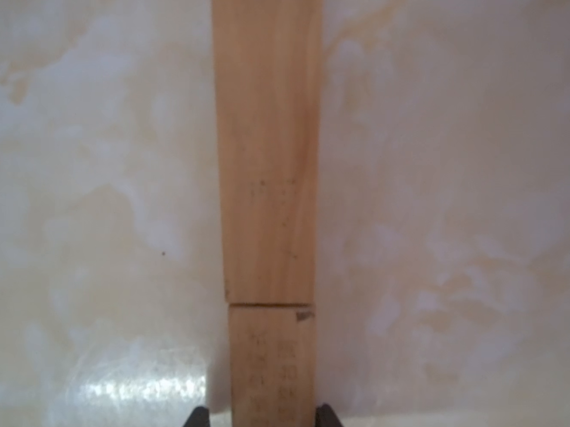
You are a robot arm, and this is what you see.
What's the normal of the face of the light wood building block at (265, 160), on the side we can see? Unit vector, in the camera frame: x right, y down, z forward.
(0.04, 0.08, -1.00)

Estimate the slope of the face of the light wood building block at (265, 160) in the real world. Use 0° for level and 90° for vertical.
1°

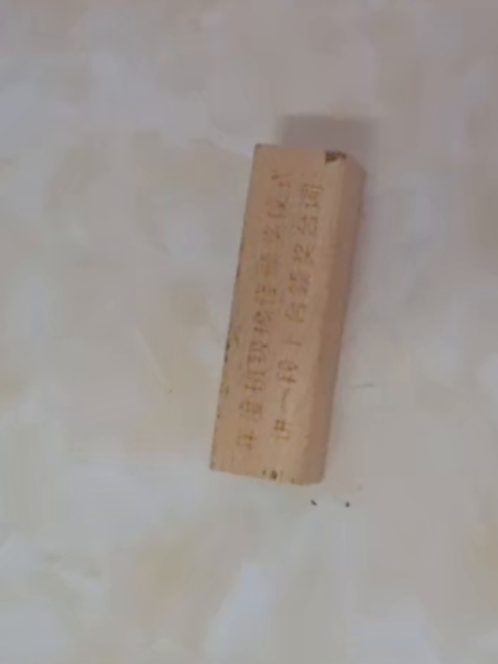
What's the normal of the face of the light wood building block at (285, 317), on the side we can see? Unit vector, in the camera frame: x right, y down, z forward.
(-0.38, -0.10, -0.92)

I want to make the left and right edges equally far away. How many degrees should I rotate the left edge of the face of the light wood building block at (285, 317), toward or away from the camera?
Turn it toward the camera by 21°

